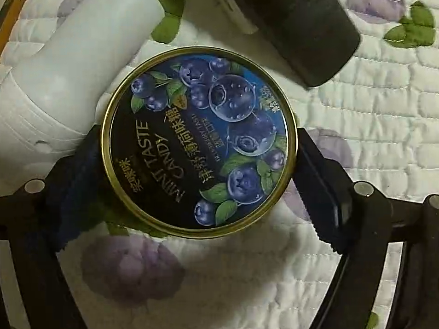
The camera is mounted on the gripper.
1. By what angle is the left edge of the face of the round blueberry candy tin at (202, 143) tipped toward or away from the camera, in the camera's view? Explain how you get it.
Normal (right, down, forward): [0.12, -0.02, -0.99]
Result: Toward the camera by 4 degrees.
